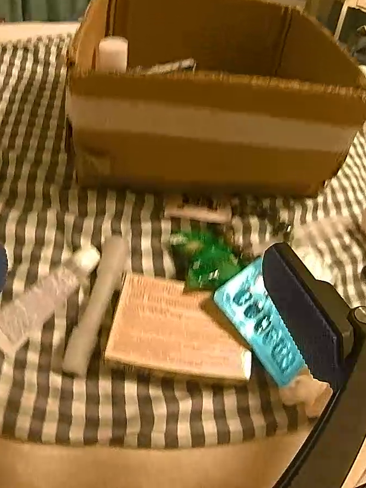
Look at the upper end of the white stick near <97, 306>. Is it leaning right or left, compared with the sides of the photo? right
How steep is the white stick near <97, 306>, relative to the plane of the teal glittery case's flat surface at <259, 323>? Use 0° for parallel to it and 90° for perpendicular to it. 9°
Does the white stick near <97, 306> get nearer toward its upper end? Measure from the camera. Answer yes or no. no
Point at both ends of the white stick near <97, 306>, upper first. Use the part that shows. <124, 238> and <69, 373>
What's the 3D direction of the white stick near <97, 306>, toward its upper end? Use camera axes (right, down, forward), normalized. (0.18, -0.79, 0.59)
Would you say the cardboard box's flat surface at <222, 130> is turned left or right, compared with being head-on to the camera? right
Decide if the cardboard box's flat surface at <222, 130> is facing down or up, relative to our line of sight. down
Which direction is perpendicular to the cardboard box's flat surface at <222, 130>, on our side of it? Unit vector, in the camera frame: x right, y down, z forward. (0.09, 0.85, -0.52)
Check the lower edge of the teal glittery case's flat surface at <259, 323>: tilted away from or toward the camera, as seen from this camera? toward
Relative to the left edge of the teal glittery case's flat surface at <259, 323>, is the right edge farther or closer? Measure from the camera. farther
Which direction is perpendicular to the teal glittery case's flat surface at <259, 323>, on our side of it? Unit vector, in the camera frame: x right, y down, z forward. (0.25, -0.41, -0.88)
